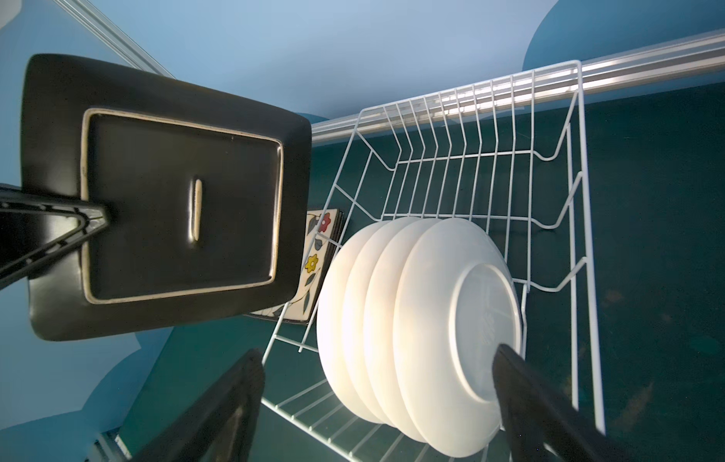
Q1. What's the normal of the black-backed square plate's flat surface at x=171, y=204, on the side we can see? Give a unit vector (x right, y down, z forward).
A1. (0.49, 0.10, -0.87)

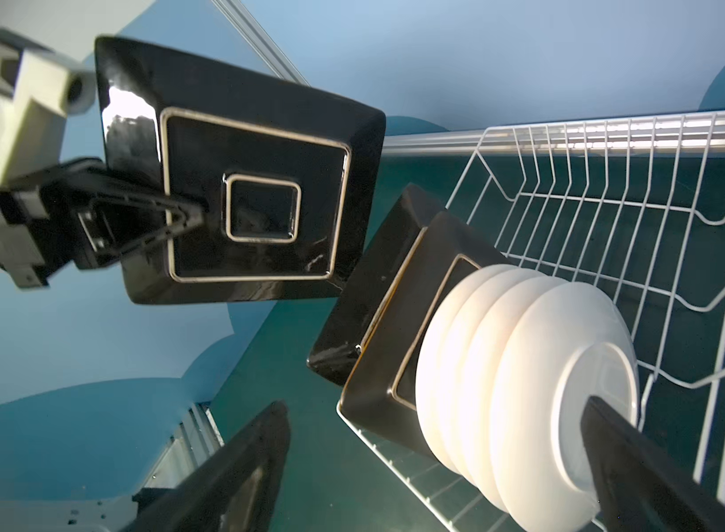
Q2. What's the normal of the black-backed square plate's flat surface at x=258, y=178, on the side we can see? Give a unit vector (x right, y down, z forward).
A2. (0.25, 0.43, -0.87)

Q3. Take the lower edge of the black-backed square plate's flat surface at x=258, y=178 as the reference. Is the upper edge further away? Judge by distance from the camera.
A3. No

